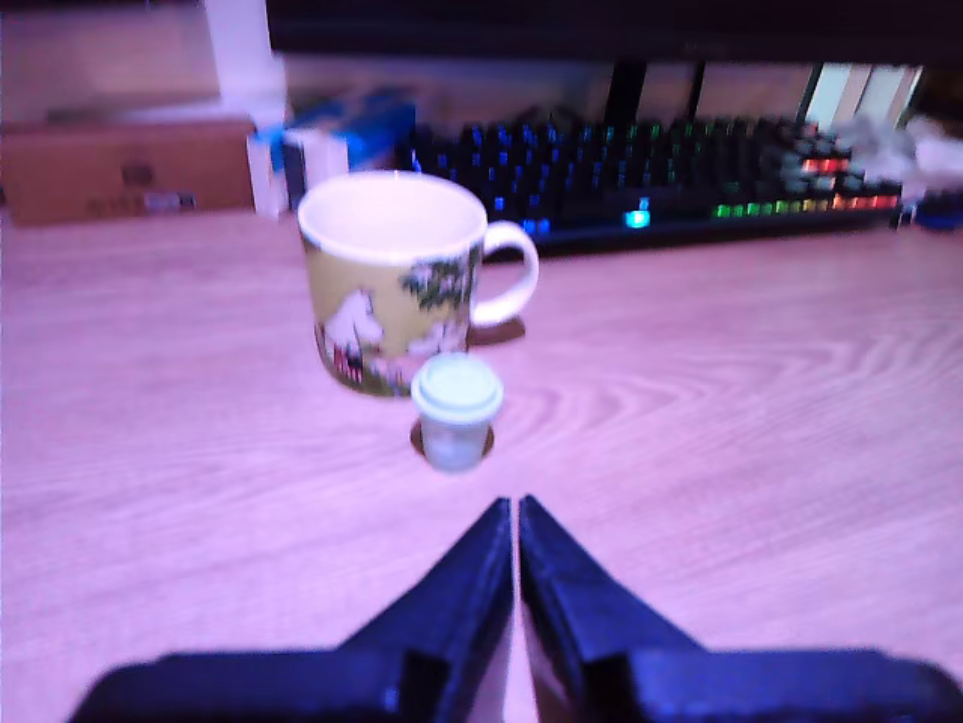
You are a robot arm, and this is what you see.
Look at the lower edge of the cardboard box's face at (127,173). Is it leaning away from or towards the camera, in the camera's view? away
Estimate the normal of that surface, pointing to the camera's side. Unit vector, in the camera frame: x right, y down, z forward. x=0.35, y=0.58, z=-0.74
